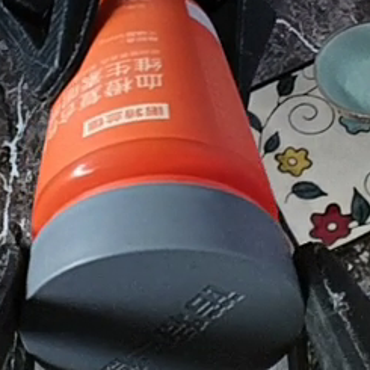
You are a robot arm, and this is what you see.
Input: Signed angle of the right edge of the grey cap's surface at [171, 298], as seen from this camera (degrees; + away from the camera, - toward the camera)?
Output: 4
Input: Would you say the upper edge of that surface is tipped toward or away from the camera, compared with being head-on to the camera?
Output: toward
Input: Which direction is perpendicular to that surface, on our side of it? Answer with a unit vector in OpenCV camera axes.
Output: [0.08, 0.58, -0.81]
